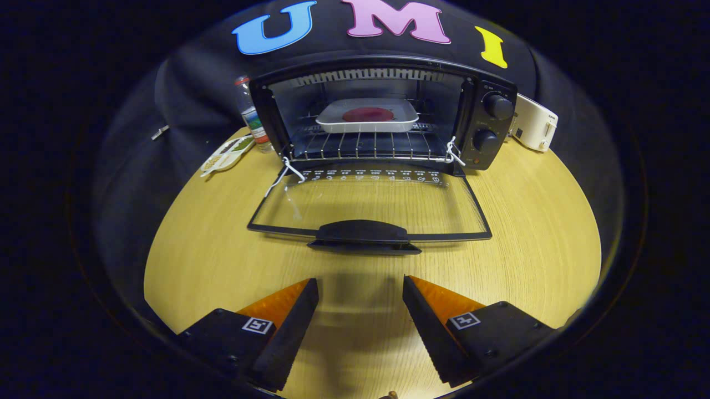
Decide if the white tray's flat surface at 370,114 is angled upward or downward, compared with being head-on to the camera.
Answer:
Upward
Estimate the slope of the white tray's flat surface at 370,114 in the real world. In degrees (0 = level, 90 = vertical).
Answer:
1 deg
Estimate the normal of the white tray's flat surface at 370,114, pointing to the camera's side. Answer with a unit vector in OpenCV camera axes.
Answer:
(-0.11, -0.59, -0.80)
